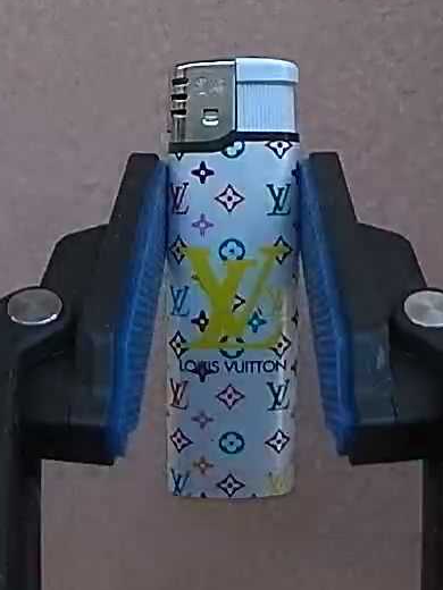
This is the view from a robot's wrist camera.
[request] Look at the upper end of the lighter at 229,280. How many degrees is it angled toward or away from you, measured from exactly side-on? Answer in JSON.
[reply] {"direction": "toward", "degrees": 7}
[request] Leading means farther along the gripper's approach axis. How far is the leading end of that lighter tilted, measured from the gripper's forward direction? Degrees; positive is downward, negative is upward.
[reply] -58
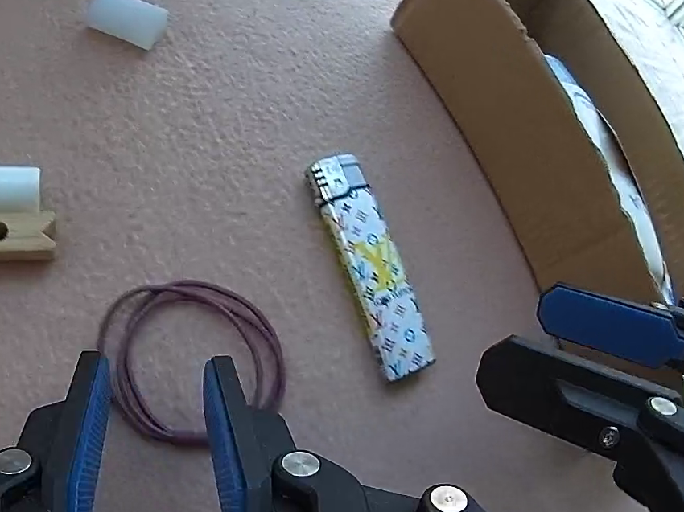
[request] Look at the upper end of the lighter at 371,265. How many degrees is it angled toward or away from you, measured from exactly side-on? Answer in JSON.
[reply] {"direction": "away", "degrees": 7}
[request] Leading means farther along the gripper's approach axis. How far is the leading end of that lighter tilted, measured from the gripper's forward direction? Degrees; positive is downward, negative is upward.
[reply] -55
